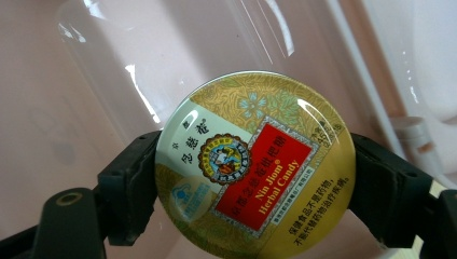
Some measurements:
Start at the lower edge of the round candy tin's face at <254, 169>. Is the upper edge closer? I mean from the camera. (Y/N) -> Y
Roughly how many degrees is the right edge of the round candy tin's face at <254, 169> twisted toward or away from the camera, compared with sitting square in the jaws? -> toward the camera by 3°
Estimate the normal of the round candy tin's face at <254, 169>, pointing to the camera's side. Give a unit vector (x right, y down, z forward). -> (-0.05, 0.18, -0.98)
